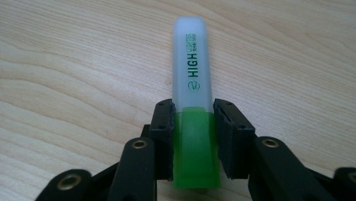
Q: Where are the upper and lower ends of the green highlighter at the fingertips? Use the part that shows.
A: (189, 16) and (194, 187)
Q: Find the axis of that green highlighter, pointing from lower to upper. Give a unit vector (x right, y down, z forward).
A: [0.01, -0.92, 0.39]
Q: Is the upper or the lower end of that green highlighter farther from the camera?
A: The upper end
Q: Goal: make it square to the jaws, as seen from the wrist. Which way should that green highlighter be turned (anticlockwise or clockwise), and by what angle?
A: 0 degrees
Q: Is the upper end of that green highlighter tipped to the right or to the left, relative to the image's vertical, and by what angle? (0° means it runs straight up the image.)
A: 2 degrees to the left
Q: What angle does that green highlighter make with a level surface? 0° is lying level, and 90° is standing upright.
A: 1 degree
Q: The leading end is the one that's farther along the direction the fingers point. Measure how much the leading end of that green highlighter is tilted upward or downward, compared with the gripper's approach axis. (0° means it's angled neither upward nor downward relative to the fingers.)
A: 49 degrees upward
